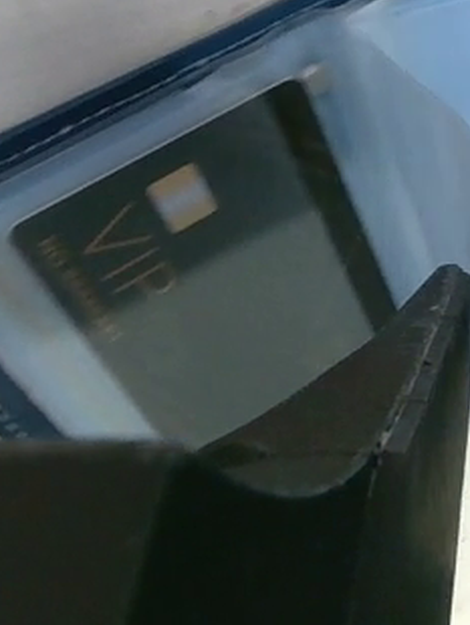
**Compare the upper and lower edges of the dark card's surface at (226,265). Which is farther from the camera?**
lower

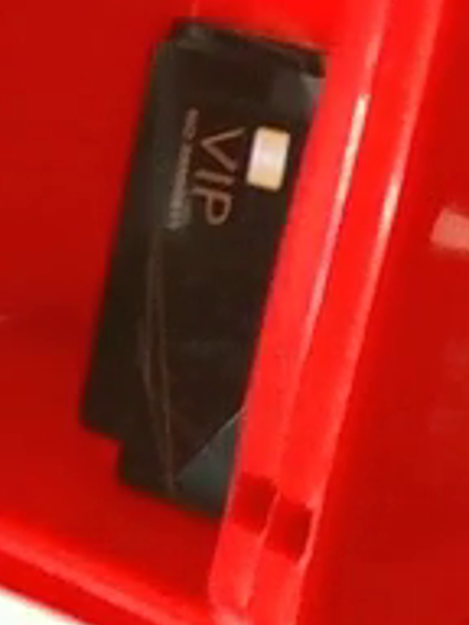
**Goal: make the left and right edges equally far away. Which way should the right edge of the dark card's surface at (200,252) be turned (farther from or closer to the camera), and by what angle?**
turn it farther from the camera by 43 degrees

